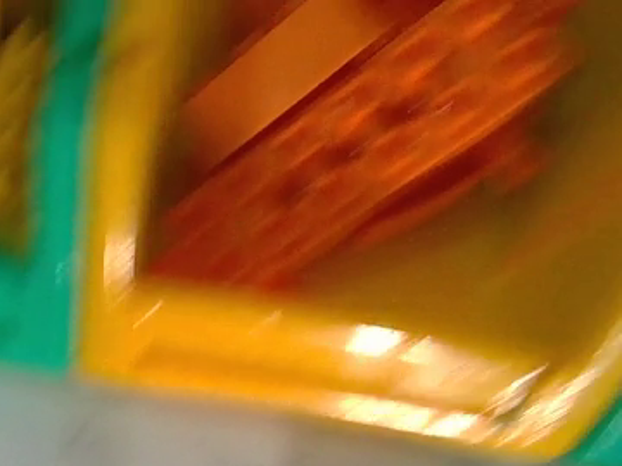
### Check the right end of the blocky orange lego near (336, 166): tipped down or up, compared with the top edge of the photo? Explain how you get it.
Ends: right (570, 2); left (164, 287)
Result: Up

